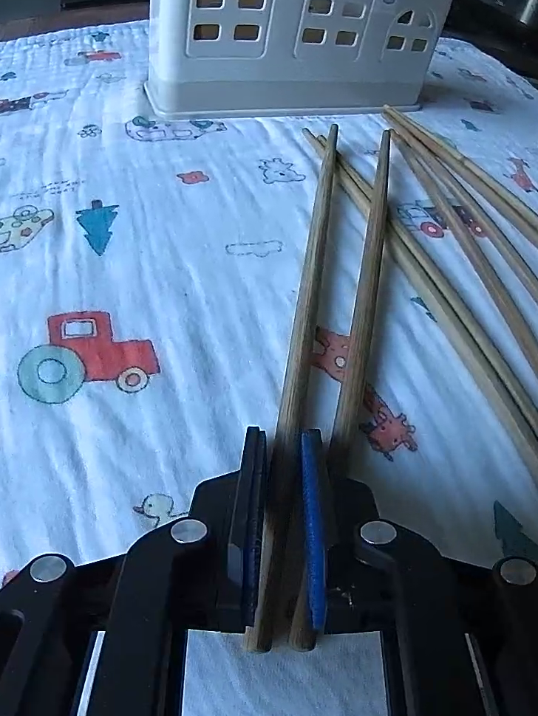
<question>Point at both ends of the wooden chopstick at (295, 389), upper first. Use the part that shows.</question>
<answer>(331, 124) and (255, 651)</answer>
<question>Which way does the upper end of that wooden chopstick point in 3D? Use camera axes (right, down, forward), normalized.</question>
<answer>[0.16, -0.82, 0.54]</answer>
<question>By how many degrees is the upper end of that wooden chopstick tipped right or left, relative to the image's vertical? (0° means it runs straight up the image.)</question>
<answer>8° right</answer>
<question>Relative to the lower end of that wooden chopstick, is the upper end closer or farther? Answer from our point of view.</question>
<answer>Farther</answer>
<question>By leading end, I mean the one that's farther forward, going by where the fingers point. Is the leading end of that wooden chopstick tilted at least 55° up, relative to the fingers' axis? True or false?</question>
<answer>False</answer>
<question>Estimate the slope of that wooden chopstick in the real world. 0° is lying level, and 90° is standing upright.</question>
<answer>2°</answer>
